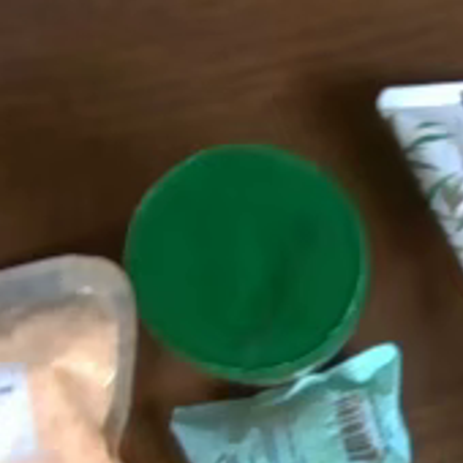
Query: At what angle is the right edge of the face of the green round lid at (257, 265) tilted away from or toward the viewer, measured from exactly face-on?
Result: 4 degrees toward.
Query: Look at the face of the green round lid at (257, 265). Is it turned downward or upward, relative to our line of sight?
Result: Up.
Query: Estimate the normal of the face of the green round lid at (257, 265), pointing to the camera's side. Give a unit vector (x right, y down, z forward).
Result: (-0.09, -0.19, -0.98)
